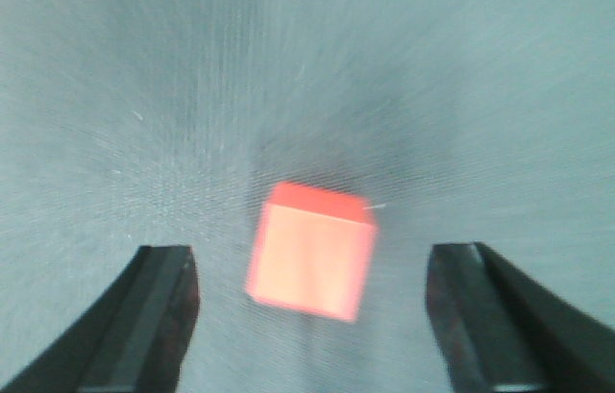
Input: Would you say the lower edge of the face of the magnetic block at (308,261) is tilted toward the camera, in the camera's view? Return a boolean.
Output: false
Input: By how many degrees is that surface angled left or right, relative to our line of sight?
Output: 2° left
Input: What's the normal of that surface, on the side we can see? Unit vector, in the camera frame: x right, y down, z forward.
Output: x=-0.04, y=0.19, z=-0.98
